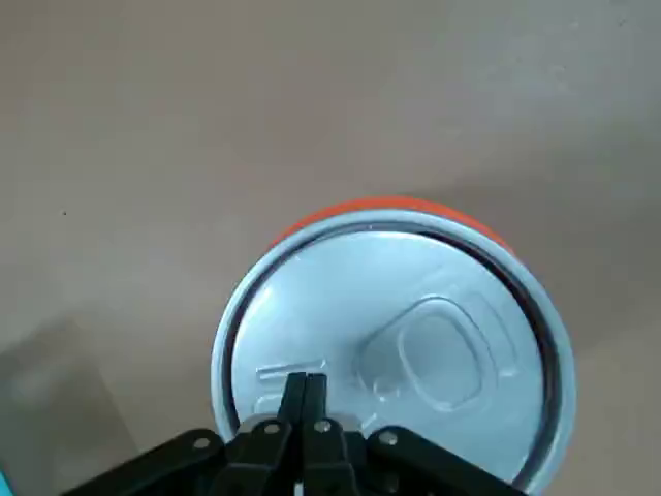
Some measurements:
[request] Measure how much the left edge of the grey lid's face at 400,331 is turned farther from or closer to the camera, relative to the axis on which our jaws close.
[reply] 4 degrees farther from the camera
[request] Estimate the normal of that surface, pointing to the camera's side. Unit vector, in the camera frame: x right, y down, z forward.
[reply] [-0.07, 0.04, -1.00]
